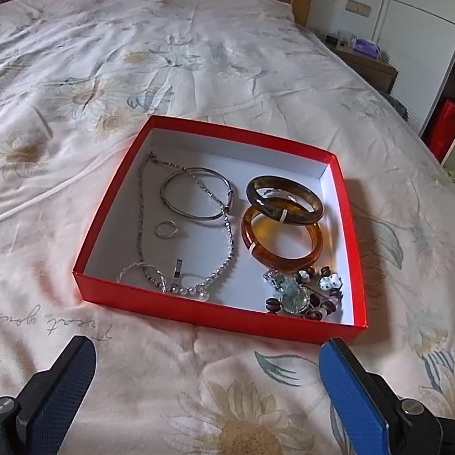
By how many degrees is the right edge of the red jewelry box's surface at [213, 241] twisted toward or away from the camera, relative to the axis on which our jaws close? 6 deg away
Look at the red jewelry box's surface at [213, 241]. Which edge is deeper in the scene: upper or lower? upper
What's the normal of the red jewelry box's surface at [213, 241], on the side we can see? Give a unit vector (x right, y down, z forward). [0.15, -0.65, -0.75]
